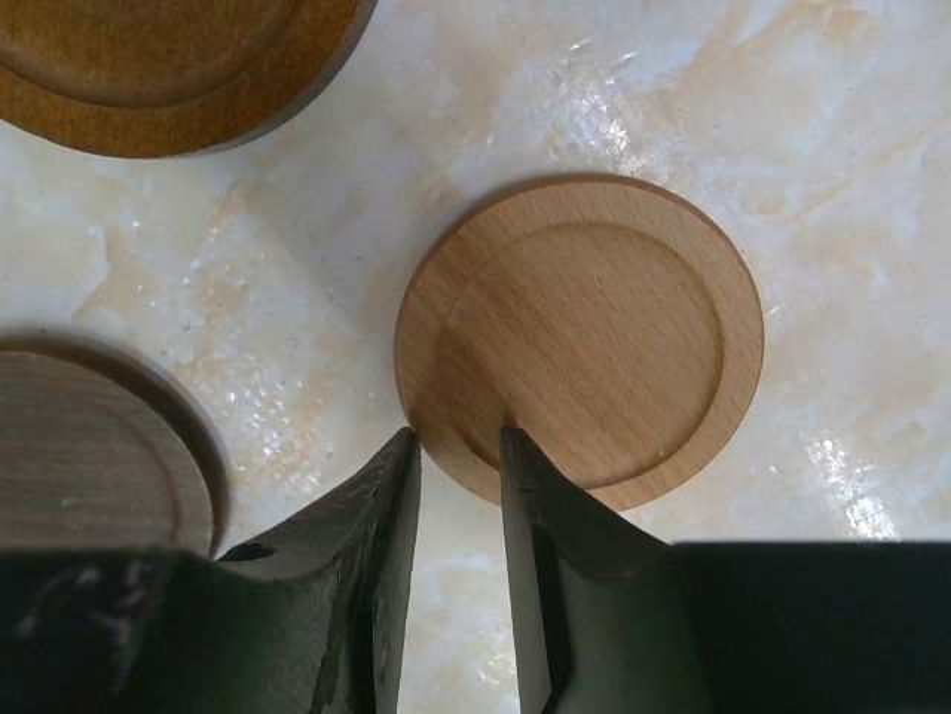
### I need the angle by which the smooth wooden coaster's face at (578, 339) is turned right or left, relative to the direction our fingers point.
left by 3 degrees

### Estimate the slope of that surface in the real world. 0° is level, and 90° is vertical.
1 degree

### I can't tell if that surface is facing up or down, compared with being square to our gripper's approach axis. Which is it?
up

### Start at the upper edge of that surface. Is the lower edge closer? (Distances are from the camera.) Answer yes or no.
no

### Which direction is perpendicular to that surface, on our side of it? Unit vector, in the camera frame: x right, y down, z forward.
(-0.03, 0.35, -0.94)

